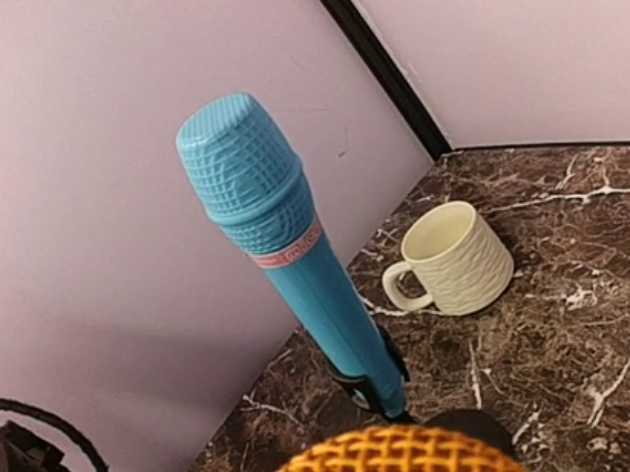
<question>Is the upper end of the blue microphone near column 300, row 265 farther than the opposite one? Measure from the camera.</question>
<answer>no</answer>
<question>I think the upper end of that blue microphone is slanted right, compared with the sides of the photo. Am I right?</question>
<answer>no</answer>
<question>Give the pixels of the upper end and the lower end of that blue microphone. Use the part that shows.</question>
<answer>column 205, row 106 and column 403, row 419</answer>
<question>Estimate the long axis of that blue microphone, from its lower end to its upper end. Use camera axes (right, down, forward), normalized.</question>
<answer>[-0.39, -0.68, -0.62]</answer>
